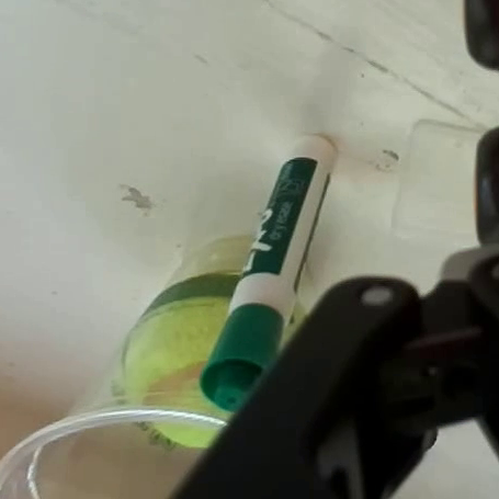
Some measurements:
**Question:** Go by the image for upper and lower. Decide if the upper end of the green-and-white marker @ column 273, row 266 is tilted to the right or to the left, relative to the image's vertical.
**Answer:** To the right

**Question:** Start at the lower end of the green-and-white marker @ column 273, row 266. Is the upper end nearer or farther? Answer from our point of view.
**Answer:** Farther

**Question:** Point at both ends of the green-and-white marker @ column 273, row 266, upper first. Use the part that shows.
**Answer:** column 321, row 136 and column 221, row 409

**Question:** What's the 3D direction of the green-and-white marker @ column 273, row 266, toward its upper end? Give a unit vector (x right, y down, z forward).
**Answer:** x=0.22, y=-0.60, z=0.77

